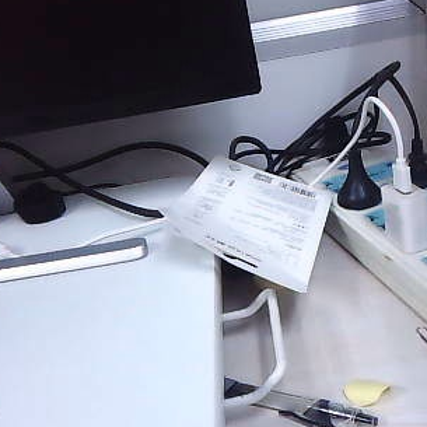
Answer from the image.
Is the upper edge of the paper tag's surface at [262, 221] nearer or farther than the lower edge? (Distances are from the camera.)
Farther.
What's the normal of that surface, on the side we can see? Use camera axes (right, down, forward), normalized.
(0.24, -0.86, -0.46)
